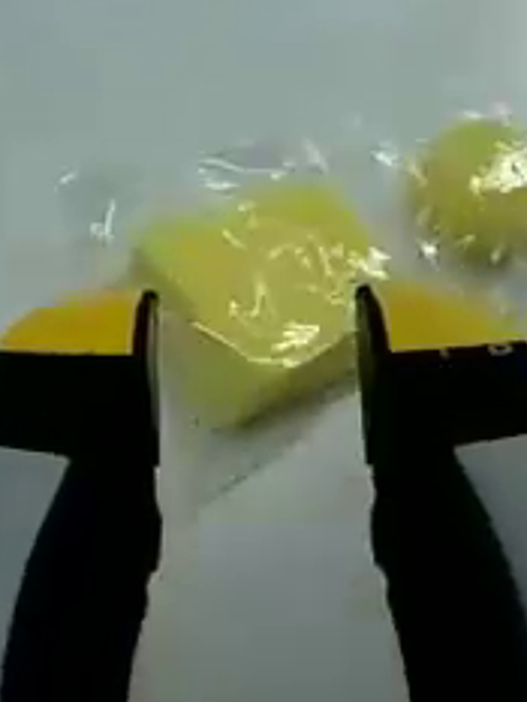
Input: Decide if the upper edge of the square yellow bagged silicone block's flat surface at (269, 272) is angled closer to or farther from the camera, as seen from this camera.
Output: farther
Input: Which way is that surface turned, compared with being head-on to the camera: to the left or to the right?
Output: right
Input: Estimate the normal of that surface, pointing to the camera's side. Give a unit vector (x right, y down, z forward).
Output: x=0.35, y=-0.43, z=-0.83
